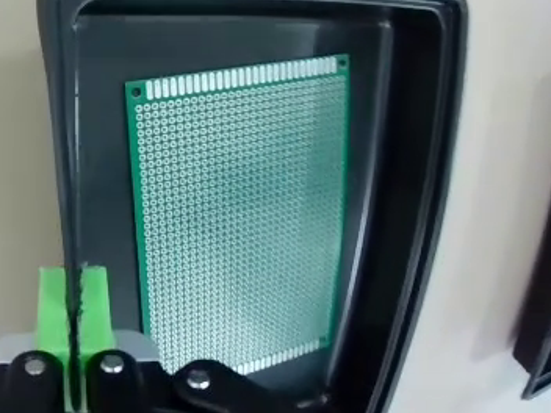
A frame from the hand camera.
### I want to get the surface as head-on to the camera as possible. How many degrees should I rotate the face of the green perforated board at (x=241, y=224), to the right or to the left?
Turn it 27 degrees left

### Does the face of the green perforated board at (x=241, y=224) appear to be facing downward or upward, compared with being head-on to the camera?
Down

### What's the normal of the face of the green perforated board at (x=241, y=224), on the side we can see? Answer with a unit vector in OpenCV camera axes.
(0.47, 0.37, -0.80)

